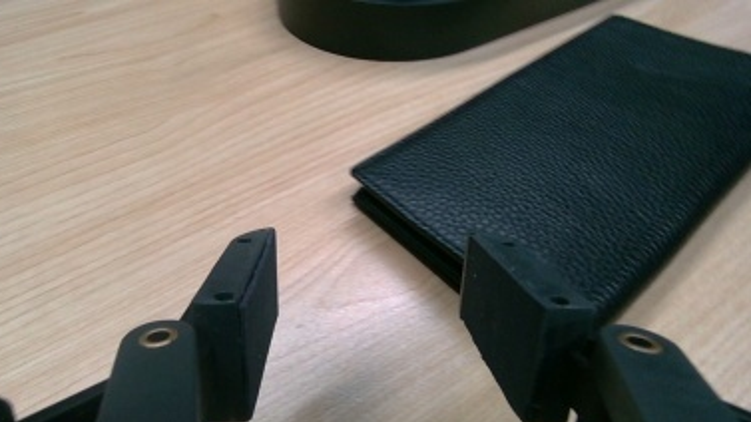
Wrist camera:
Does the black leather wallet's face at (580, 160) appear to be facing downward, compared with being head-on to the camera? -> no
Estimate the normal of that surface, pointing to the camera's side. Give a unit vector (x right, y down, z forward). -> (0.05, -0.67, -0.74)
